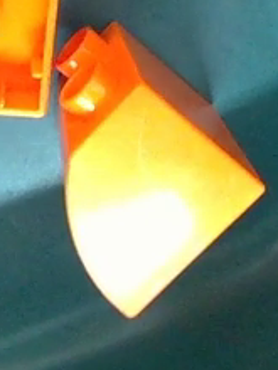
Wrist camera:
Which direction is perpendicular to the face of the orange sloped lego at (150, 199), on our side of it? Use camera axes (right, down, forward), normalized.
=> (0.12, 0.47, -0.88)
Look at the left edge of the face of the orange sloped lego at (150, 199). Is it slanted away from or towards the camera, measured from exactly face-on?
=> towards the camera
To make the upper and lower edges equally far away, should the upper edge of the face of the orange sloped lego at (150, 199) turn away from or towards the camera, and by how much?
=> turn it 29 degrees away from the camera
